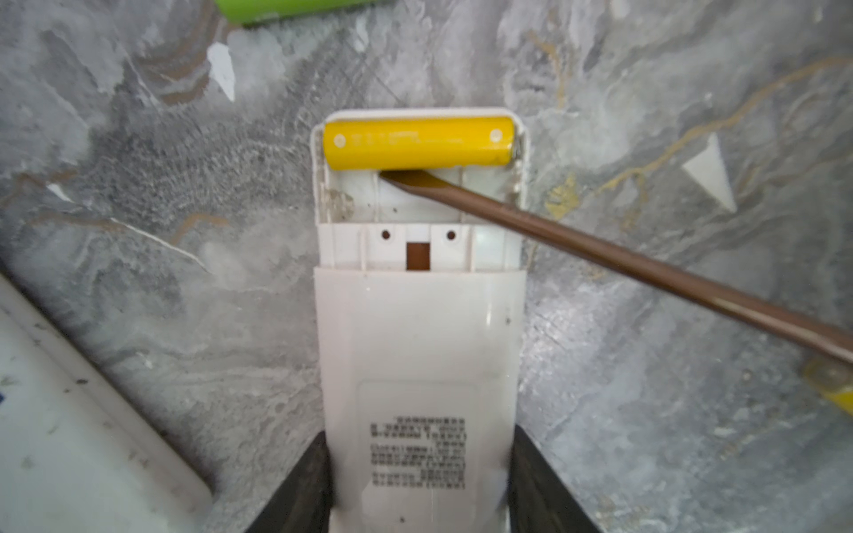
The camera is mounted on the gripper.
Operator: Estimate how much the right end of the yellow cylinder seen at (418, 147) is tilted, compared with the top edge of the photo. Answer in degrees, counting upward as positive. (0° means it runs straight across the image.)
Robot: 2
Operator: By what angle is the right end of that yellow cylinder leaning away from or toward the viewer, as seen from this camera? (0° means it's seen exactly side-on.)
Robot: 4 degrees toward
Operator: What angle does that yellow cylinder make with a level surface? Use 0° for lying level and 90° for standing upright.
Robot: 1 degree
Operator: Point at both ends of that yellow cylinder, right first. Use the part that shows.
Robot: (513, 144) and (323, 150)
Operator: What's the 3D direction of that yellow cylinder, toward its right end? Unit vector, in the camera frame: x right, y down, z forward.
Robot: [1.00, 0.00, -0.04]
